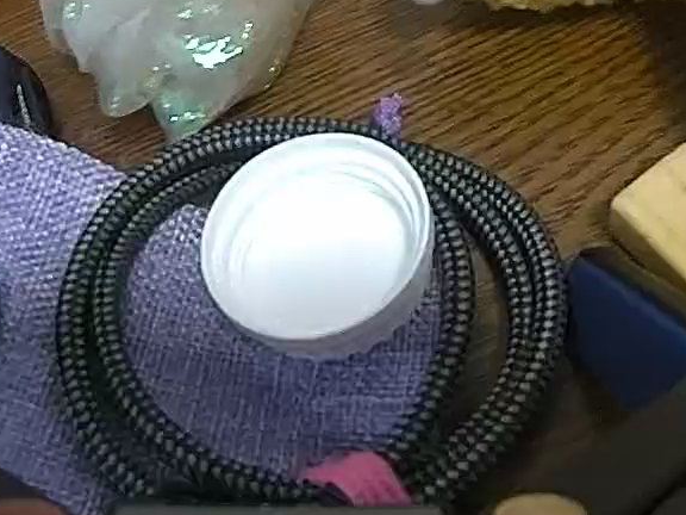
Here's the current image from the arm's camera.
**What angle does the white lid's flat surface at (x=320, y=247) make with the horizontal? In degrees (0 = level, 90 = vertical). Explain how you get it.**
Normal (right, down, forward): (-0.14, -0.38, -0.91)
Up: (-0.22, -0.48, -0.85)
Result: 8 degrees

